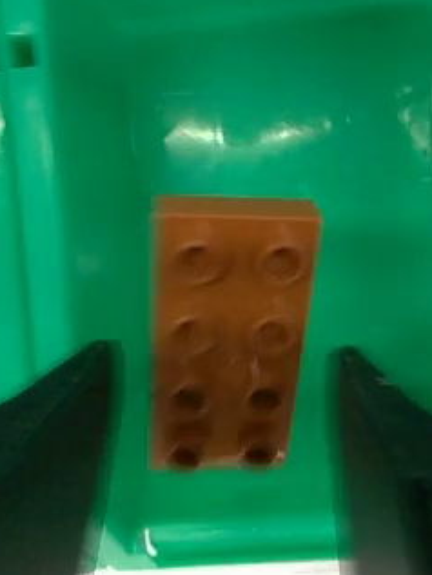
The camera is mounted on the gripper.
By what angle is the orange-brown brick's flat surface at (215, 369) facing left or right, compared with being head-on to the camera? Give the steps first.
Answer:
Normal (right, down, forward): x=0.10, y=0.45, z=-0.89
Result: Right by 7 deg
